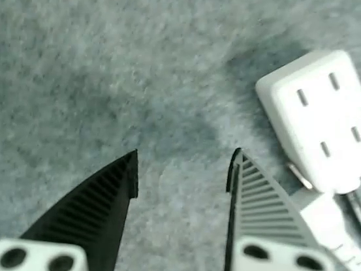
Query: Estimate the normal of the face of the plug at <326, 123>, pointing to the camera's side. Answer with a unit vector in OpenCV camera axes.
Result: (0.04, 0.27, -0.96)
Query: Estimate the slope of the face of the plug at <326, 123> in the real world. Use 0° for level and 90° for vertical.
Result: 5 degrees
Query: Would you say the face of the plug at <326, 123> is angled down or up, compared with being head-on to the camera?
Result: down
